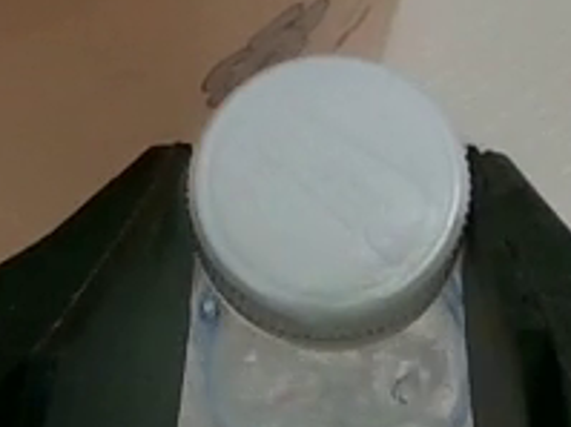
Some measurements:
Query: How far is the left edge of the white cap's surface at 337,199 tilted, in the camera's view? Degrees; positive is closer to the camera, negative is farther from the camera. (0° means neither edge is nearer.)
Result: -2
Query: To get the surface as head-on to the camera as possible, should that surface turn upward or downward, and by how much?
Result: turn it downward by 19°
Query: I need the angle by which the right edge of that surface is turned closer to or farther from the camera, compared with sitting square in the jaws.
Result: closer to the camera by 1°
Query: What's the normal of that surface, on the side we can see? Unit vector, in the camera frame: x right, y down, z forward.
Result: [-0.08, -0.32, -0.94]
